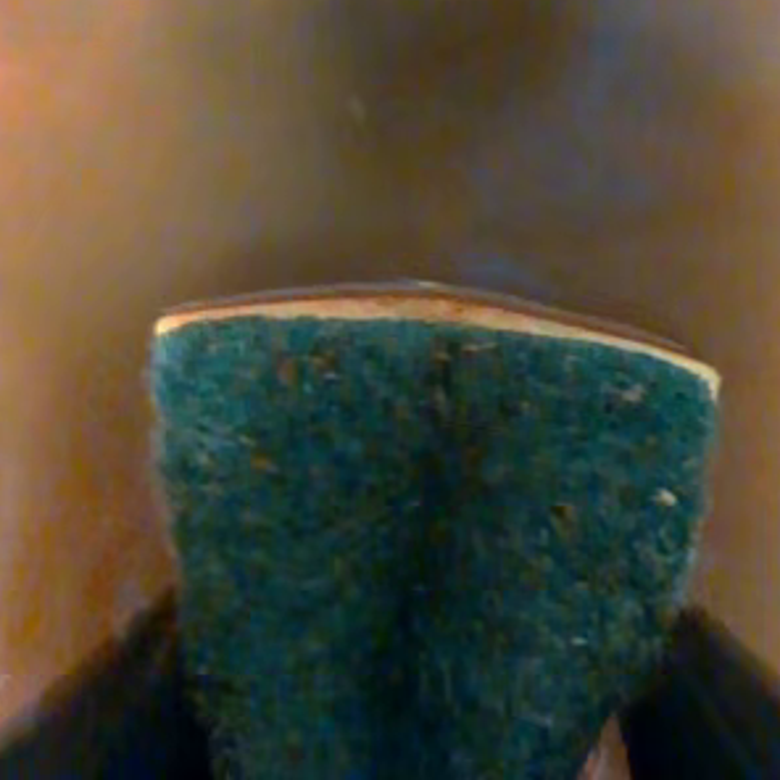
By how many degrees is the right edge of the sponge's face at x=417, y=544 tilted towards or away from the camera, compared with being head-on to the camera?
2° towards the camera
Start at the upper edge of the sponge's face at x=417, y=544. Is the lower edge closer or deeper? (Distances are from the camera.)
deeper
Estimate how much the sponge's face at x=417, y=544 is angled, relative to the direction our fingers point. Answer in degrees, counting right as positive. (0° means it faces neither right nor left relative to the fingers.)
-1
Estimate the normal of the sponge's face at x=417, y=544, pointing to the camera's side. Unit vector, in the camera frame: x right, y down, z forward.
(-0.06, 0.13, -0.99)
